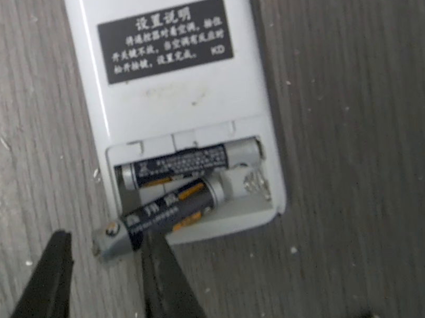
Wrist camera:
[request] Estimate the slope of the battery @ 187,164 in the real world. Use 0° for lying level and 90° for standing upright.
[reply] 0 degrees
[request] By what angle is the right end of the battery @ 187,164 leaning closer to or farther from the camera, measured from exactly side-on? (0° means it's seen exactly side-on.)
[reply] 4 degrees farther from the camera
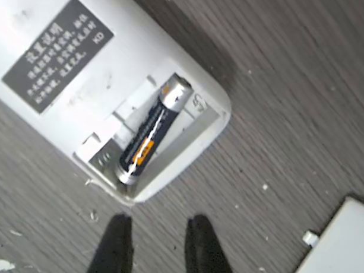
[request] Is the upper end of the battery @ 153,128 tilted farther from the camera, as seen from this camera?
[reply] no
